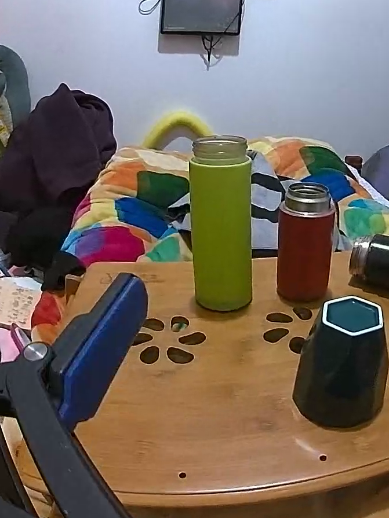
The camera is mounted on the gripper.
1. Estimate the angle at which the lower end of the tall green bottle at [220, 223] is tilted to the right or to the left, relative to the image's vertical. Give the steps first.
Ends: lower [225, 311]; upper [219, 136]
Result: 2° right
